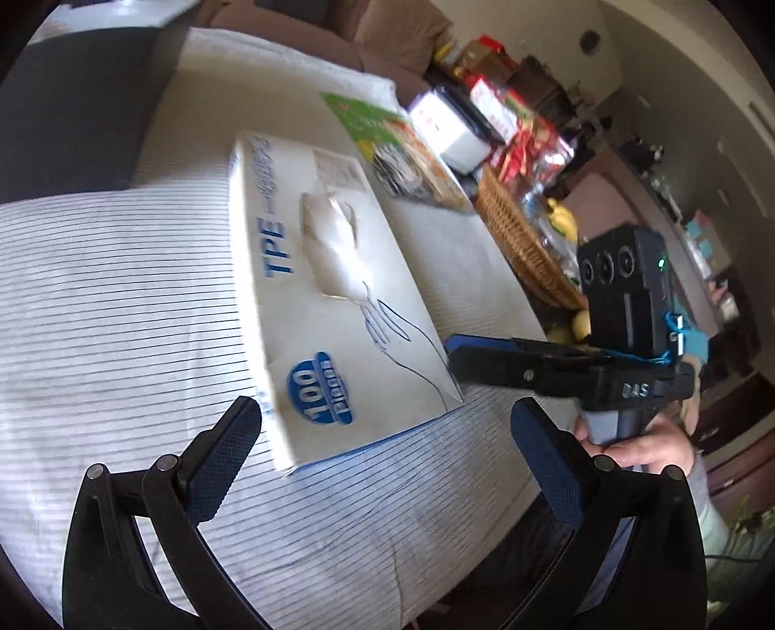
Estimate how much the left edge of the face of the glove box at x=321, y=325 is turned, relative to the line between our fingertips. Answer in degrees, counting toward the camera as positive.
34

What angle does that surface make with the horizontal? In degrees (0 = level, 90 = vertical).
1 degree

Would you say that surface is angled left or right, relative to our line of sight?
right

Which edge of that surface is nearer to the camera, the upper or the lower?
lower

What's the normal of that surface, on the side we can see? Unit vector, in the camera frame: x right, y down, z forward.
[0.58, -0.47, -0.66]

